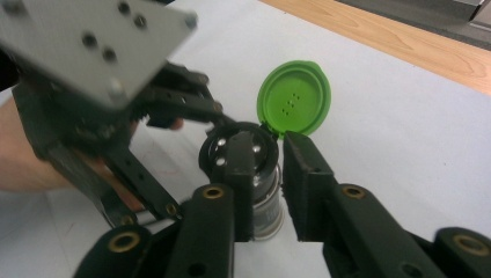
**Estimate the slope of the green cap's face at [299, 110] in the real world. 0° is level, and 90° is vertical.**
38 degrees.

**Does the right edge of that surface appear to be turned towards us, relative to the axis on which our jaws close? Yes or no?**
Yes.

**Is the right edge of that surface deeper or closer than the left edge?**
Closer.

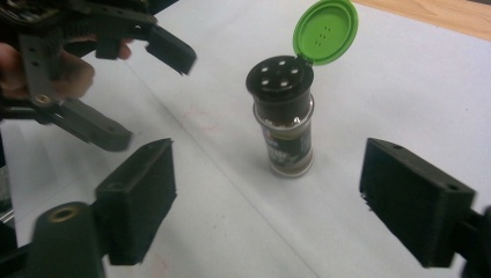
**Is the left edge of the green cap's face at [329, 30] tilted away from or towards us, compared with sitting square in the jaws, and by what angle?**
36 degrees away.

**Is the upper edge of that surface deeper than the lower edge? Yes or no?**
Yes.

